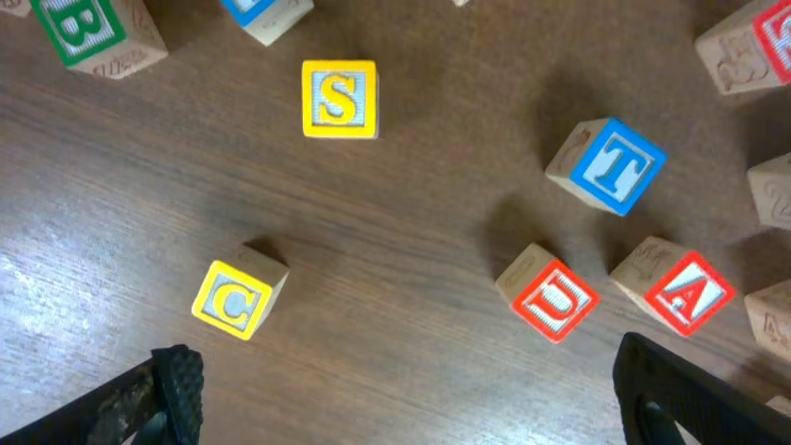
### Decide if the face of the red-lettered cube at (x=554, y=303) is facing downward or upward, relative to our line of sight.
down

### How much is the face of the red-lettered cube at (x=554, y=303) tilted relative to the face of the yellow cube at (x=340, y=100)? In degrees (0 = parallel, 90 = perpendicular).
0 degrees

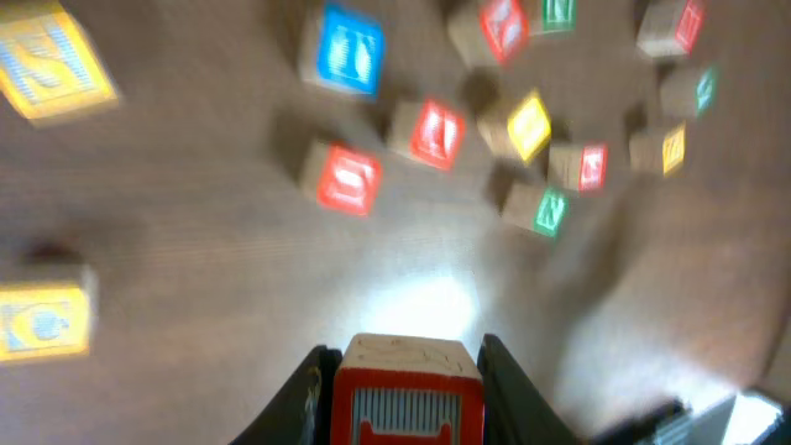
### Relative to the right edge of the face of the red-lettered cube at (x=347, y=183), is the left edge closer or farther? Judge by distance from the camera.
closer

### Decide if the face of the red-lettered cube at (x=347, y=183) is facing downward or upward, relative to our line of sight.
down

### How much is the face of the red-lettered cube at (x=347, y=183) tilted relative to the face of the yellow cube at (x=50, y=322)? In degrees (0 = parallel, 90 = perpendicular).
2 degrees

